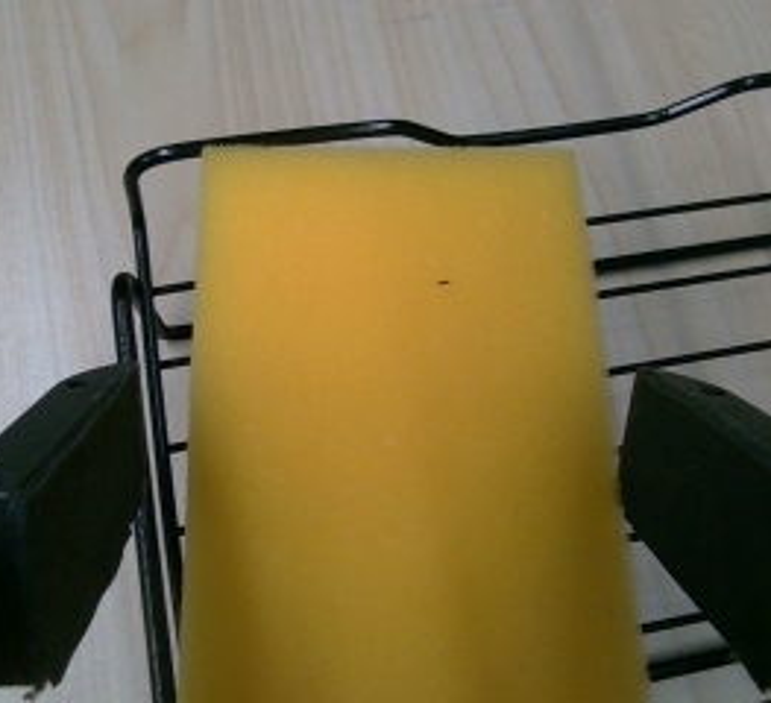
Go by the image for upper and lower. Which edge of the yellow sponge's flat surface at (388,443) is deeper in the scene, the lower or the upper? upper
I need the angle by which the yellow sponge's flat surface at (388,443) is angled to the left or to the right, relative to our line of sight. right by 8°
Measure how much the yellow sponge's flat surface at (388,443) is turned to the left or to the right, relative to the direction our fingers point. right by 1°
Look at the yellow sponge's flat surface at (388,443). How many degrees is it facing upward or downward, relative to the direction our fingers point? up by 35°
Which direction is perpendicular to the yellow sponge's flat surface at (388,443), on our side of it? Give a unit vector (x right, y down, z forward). x=0.13, y=-0.29, z=-0.95
